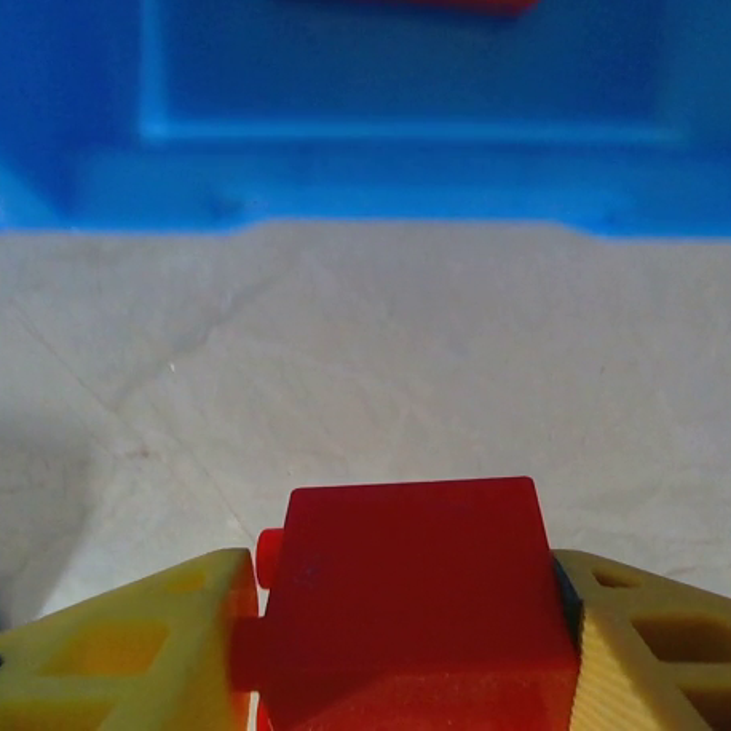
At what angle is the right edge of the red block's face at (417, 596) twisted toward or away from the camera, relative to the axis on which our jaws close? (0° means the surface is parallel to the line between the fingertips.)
0 degrees.

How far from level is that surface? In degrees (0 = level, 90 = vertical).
77 degrees.

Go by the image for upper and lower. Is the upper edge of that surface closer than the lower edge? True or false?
False.

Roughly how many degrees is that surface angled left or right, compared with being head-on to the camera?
0 degrees.

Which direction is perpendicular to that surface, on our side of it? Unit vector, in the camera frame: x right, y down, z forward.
[-0.05, -0.83, -0.56]

